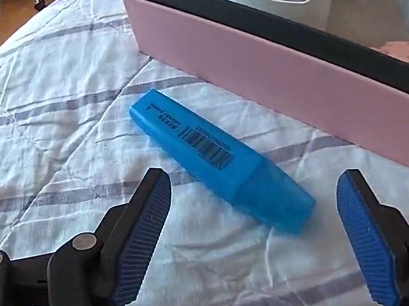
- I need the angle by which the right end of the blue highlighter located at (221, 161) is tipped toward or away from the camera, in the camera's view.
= toward by 25 degrees
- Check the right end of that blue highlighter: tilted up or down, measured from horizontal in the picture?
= down
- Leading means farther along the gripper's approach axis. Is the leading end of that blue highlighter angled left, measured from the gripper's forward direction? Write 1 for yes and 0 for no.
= 1
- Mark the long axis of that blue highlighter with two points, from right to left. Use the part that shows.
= (307, 220) and (137, 98)
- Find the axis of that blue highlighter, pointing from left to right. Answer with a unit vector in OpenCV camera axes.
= (0.72, 0.53, -0.44)
